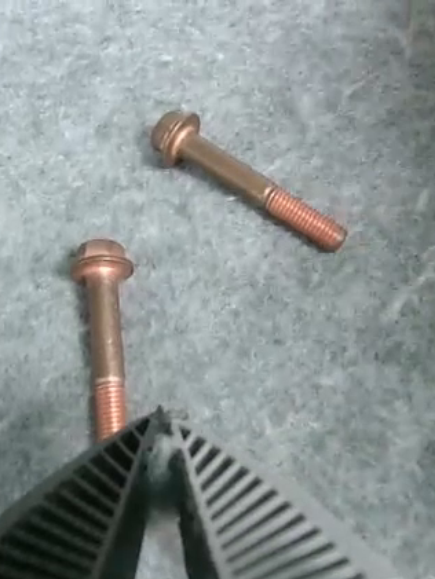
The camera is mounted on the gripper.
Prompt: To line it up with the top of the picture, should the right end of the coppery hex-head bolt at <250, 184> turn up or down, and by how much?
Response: Turn it 32° up

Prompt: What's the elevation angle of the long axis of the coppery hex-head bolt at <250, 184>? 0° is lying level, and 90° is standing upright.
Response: 3°

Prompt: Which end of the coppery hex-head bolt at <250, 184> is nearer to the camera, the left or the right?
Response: Right

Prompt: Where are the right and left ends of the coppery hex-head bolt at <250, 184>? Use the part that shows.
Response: <342, 242> and <155, 124>

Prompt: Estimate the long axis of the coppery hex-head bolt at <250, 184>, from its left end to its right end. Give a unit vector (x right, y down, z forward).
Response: (0.79, 0.55, -0.27)

